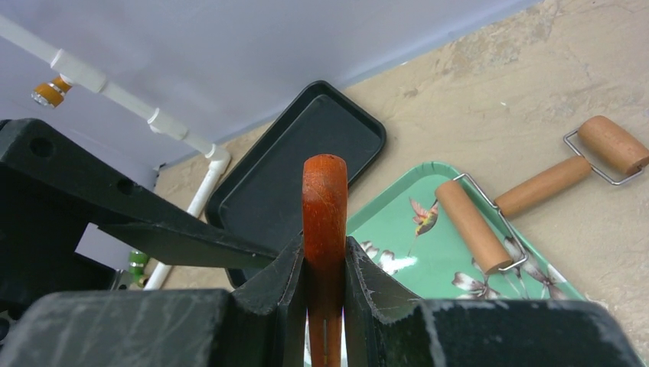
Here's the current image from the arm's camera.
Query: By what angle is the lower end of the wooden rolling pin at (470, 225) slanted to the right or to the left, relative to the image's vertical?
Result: 33° right
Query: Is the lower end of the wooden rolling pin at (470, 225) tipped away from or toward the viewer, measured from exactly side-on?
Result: toward
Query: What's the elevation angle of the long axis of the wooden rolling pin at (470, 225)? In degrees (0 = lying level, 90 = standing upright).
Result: 2°
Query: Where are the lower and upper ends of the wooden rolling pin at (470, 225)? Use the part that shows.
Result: (499, 270) and (443, 183)
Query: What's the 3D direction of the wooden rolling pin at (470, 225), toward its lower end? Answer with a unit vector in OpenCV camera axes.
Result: x=0.28, y=0.74, z=-0.61
